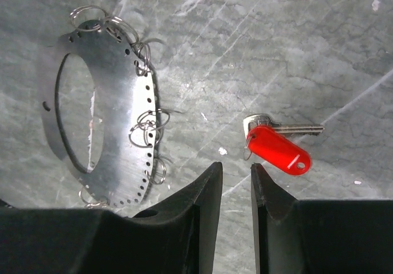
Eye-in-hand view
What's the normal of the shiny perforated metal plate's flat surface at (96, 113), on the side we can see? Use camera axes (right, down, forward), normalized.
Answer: [-0.46, 0.40, -0.80]
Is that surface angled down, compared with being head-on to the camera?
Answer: yes
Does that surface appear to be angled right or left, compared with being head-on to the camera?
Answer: left
